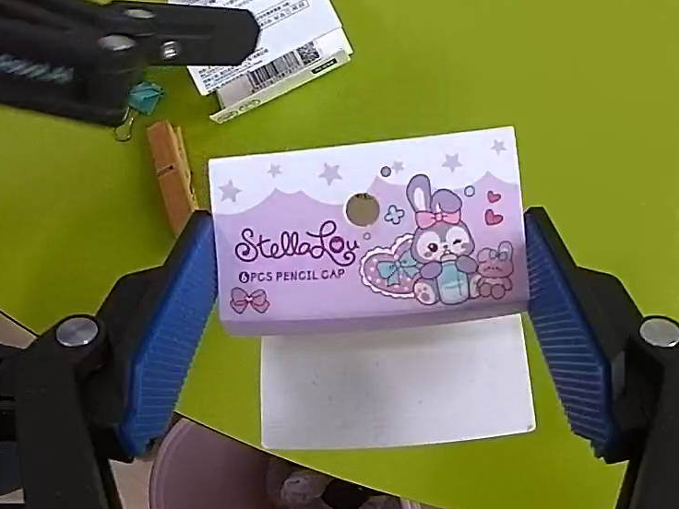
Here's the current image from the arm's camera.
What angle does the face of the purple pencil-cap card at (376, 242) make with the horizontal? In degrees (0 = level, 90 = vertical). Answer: 11 deg
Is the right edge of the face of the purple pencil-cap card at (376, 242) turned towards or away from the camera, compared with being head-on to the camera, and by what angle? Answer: Towards by 5 deg
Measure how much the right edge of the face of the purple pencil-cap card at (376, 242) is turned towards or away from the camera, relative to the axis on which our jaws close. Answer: Towards by 6 deg
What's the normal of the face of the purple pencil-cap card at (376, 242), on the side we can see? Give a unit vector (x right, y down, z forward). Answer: (-0.15, 0.01, -0.99)
